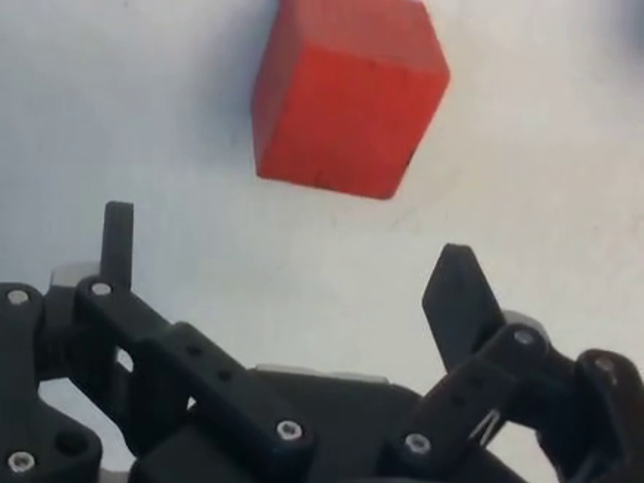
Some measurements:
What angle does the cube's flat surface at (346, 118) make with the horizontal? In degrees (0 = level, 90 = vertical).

2 deg.

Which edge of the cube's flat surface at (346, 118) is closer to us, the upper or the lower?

Upper.

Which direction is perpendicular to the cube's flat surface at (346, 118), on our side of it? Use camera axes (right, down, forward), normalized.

[0.09, 0.63, -0.77]

